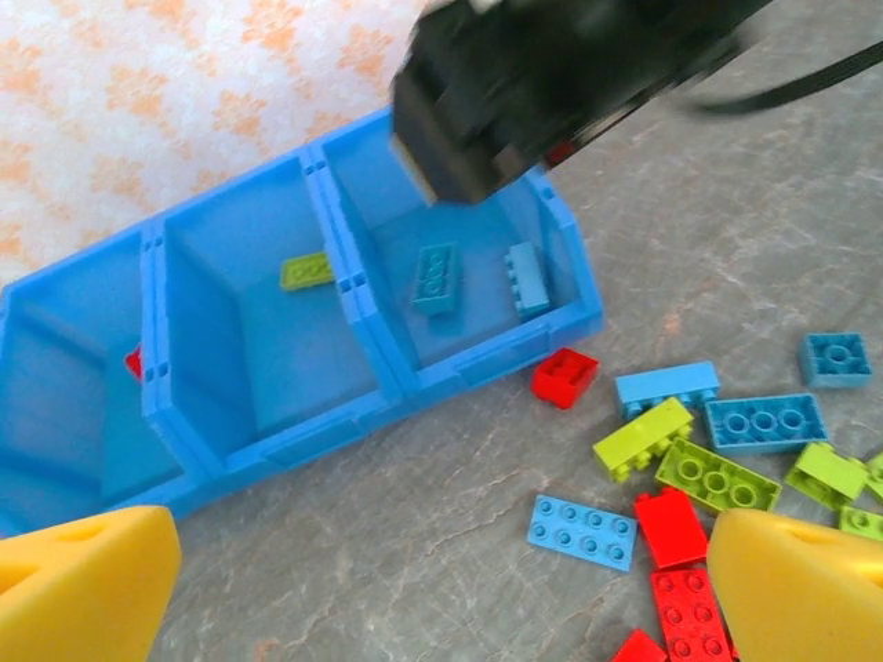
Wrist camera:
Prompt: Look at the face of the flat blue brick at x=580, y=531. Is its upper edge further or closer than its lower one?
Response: further

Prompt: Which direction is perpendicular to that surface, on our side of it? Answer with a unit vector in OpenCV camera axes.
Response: (-0.26, -0.49, -0.83)

